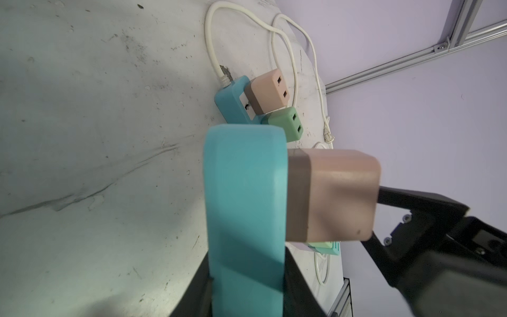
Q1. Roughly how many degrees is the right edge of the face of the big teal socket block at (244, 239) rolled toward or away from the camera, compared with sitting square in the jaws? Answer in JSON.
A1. {"direction": "away", "degrees": 1}

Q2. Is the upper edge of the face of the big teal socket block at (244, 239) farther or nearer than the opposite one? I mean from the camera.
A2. Nearer

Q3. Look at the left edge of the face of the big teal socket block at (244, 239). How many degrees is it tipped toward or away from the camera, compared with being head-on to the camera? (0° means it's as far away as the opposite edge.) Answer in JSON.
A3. {"direction": "toward", "degrees": 1}

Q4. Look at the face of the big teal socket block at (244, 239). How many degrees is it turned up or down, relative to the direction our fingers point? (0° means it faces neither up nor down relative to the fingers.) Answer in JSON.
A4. {"direction": "up", "degrees": 15}

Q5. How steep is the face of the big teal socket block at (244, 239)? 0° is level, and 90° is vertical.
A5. 54 degrees

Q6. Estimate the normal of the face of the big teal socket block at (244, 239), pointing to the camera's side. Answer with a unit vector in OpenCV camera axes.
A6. x=0.06, y=0.22, z=-0.97

